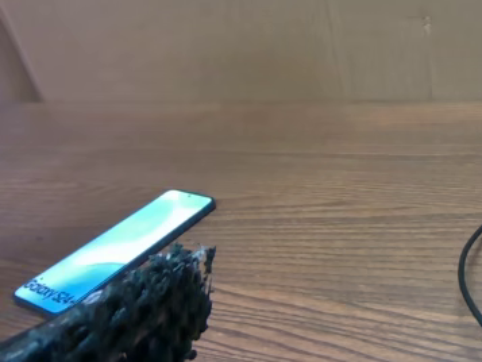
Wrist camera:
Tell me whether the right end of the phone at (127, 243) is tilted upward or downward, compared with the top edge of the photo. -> Up
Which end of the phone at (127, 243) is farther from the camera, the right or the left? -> Right
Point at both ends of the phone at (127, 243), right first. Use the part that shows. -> (206, 189) and (25, 312)
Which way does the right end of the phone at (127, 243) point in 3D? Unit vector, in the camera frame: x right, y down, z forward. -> [0.70, -0.52, 0.49]
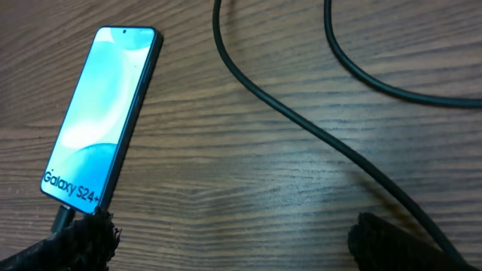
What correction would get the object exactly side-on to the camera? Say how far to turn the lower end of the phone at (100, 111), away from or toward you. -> Turn it away from me by 5 degrees
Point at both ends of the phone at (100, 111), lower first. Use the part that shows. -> (69, 210) and (131, 17)
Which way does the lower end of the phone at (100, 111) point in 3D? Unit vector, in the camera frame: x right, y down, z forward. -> [-0.23, 0.96, -0.13]
